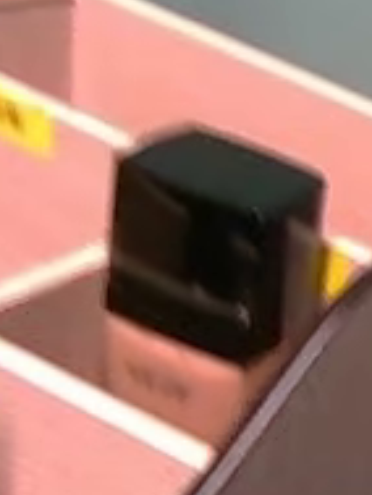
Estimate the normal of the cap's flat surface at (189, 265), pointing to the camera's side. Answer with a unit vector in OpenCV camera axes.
(-0.58, 0.38, -0.72)

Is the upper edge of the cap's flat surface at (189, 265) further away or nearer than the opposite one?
nearer

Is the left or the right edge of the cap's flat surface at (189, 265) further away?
left

